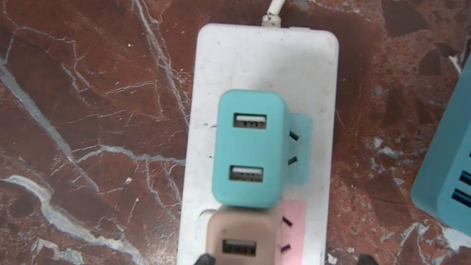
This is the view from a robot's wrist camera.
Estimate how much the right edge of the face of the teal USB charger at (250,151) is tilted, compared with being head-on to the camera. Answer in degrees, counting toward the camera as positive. 9
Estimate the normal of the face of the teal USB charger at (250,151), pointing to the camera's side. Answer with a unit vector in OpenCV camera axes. x=-0.21, y=-0.02, z=-0.98
